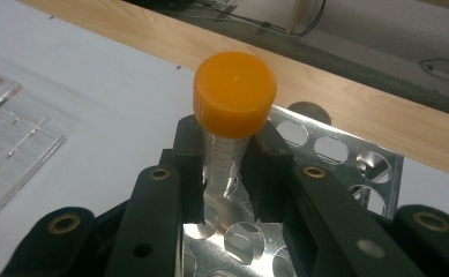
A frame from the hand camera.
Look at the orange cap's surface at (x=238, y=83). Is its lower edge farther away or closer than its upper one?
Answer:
closer
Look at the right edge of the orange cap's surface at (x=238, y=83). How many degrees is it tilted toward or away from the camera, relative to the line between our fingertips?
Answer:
away from the camera by 2°
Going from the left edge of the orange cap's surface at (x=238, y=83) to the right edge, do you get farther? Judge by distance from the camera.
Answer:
yes
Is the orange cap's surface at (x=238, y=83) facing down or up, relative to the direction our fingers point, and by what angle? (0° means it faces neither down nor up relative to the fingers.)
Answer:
up by 39°
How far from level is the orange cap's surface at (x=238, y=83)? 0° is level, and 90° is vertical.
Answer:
12°
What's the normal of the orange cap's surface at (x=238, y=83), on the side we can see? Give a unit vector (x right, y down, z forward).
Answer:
(0.12, -0.35, -0.93)
